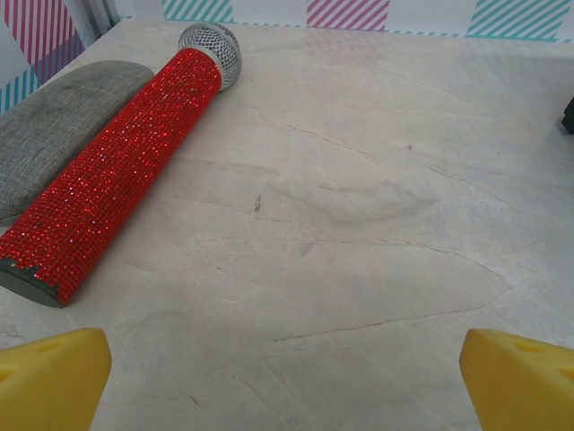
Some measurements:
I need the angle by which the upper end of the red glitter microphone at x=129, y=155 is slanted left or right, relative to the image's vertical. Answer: right by 39°
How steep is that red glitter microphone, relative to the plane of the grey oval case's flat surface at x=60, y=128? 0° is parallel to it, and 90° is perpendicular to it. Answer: 1°
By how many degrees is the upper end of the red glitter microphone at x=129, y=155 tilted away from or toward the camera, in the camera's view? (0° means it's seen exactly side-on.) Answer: away by 39°
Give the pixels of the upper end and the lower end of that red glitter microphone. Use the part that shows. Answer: x=231, y=31 and x=16, y=293
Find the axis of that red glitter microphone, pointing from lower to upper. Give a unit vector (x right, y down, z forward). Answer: x=0.28, y=-0.76, z=0.59
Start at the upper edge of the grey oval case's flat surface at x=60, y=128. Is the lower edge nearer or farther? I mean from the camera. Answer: nearer
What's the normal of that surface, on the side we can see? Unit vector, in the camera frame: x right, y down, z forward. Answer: x=0.08, y=-0.61, z=-0.79
